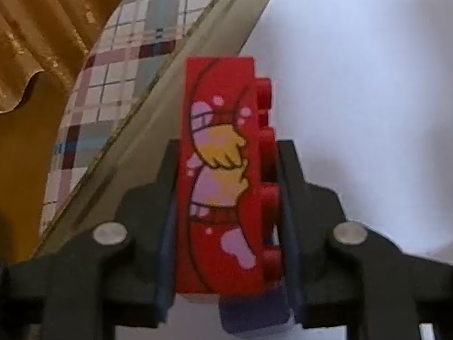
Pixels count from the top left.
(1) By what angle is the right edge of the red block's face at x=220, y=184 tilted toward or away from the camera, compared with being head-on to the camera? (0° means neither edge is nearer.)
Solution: 4 degrees toward the camera
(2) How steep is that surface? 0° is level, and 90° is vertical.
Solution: 12 degrees
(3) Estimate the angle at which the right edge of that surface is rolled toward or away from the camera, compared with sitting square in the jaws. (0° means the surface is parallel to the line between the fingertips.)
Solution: 3 degrees toward the camera
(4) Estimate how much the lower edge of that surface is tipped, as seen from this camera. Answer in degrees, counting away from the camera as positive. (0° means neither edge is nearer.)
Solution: -12
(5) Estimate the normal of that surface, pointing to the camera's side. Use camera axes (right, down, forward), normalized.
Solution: (-0.05, -0.24, -0.97)
